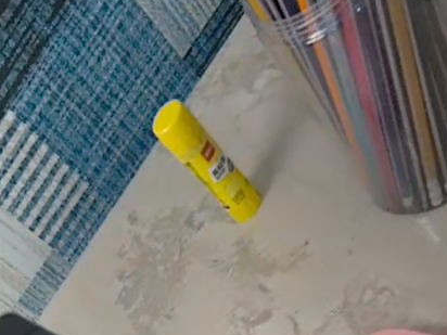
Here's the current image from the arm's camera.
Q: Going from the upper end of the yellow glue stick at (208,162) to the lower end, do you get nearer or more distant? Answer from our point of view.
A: more distant
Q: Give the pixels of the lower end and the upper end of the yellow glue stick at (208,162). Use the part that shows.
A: (254,213) and (160,109)
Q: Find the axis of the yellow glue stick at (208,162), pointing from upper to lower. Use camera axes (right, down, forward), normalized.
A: x=0.58, y=0.58, z=0.57
